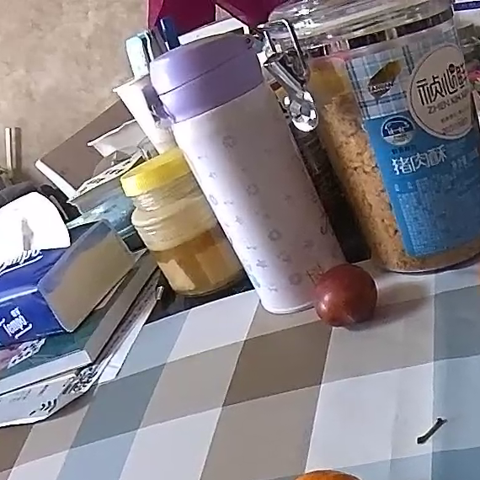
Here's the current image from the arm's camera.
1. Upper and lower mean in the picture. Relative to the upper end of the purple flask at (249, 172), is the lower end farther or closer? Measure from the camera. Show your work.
Ends: lower (311, 305); upper (187, 43)
Axis, upper to lower (right, down, forward): (0.43, 0.84, 0.33)
Result: farther
